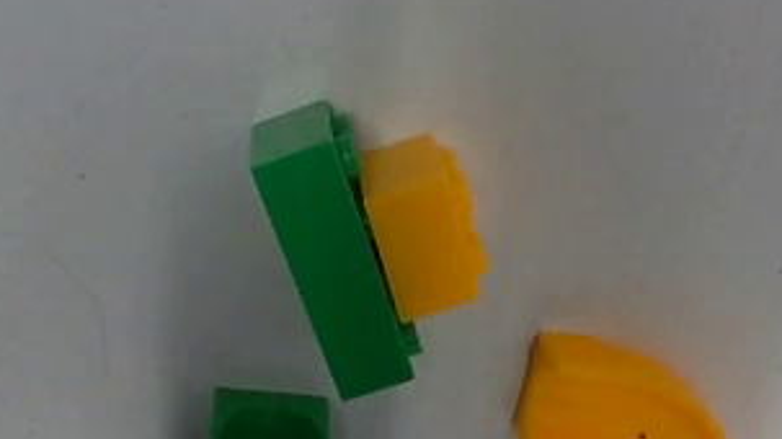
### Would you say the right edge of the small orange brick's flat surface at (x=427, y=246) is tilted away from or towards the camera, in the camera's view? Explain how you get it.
Normal (right, down, forward): [0.19, 0.24, -0.95]
Result: Away

